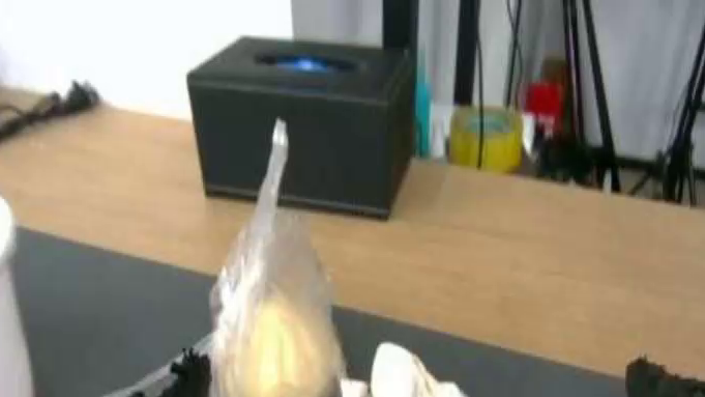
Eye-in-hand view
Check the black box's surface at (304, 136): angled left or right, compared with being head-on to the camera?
Left
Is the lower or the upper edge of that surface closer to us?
Upper
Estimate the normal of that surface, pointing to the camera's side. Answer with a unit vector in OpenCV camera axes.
x=-0.26, y=0.39, z=-0.88
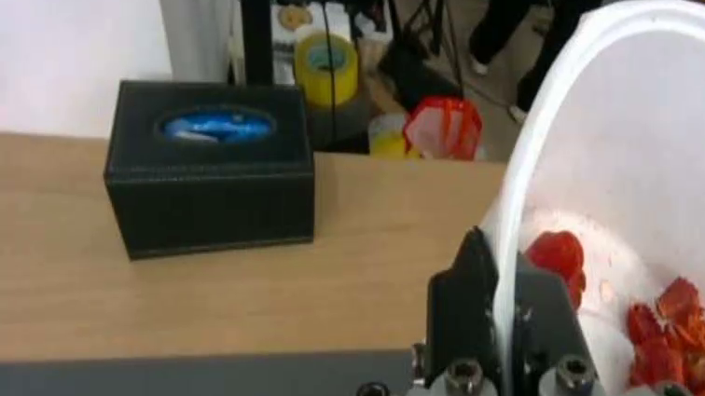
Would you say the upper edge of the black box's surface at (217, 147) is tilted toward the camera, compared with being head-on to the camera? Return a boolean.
False
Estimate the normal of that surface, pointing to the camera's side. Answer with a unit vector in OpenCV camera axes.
x=0.09, y=-0.71, z=-0.69
